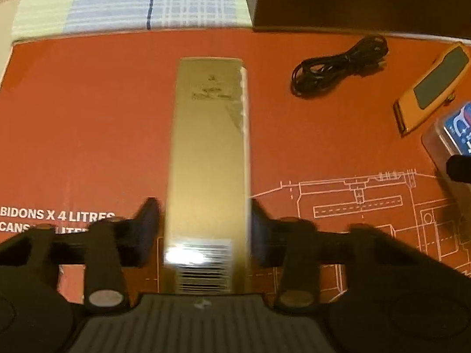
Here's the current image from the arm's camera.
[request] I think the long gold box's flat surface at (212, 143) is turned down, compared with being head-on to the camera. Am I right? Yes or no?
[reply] No
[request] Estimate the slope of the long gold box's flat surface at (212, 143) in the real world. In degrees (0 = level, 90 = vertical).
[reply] 3°
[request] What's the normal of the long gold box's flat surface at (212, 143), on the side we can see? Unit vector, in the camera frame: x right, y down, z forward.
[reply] (0.10, -0.31, -0.95)
